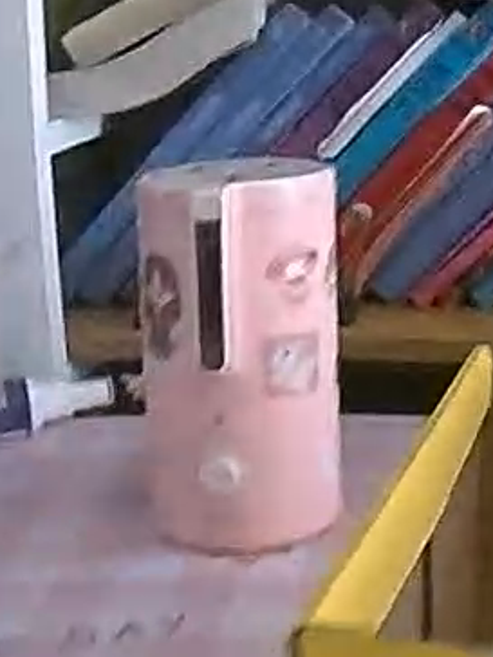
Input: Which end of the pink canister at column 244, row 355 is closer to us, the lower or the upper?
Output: Upper.
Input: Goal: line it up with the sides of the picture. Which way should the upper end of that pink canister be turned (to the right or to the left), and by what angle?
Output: Turn it 2 degrees right.
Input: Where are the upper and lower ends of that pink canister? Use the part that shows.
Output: column 241, row 159 and column 251, row 552
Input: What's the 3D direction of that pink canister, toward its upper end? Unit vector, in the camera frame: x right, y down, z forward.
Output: x=-0.04, y=-0.97, z=-0.23
